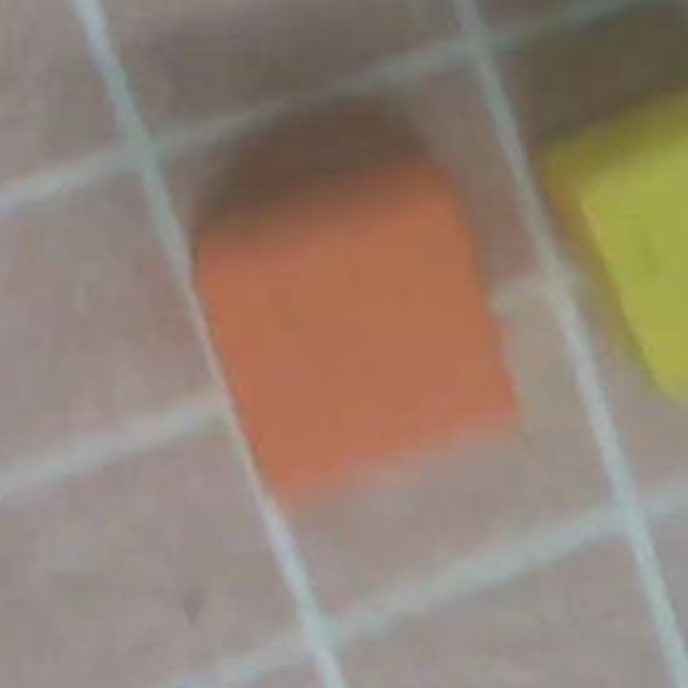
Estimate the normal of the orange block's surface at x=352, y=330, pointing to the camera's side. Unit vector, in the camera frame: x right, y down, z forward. [0.07, 0.24, -0.97]
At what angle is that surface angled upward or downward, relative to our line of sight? down by 14 degrees
